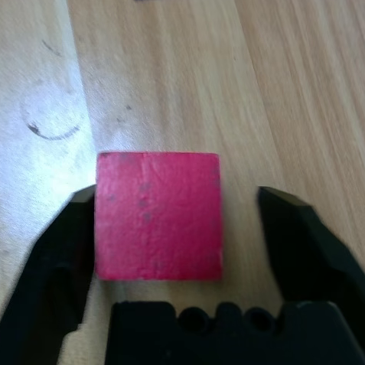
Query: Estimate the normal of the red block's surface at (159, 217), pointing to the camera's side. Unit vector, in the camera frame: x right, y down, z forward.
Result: [0.12, -0.11, -0.99]
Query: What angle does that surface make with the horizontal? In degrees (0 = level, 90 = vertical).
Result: 4 degrees
